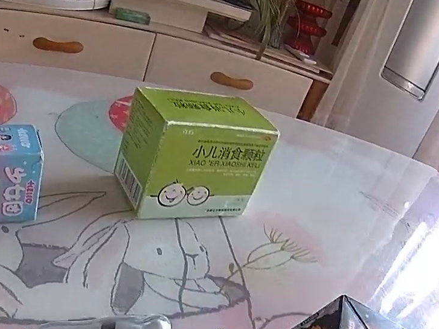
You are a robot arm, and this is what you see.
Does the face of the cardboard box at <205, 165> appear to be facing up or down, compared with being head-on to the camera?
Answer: down
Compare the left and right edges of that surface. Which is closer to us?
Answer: left
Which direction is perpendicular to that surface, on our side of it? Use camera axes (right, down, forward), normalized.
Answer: x=0.46, y=0.55, z=-0.70
